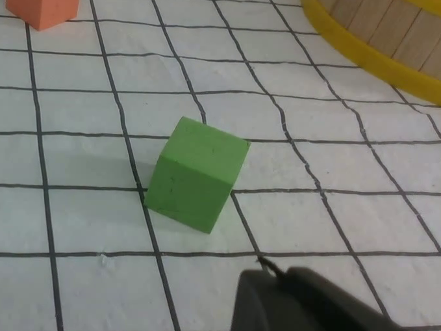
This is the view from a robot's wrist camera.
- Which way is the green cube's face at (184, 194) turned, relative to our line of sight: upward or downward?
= downward
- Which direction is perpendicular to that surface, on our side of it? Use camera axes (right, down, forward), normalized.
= x=-0.25, y=0.54, z=-0.81
